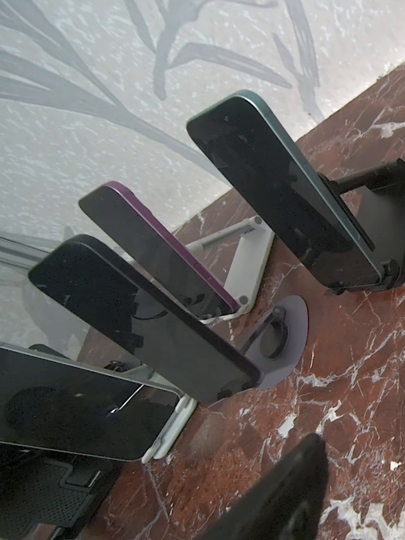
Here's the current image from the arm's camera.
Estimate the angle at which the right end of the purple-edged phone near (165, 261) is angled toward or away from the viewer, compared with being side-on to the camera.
away by 6°
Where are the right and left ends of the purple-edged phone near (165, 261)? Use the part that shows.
(226, 319) and (91, 190)
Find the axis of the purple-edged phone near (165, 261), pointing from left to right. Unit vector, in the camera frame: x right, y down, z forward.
x=0.63, y=0.76, z=0.15
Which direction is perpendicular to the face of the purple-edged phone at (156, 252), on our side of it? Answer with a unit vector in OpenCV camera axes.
x=-0.63, y=0.62, z=-0.46
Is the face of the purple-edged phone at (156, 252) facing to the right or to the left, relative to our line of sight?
left
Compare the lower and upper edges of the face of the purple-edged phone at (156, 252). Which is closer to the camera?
upper
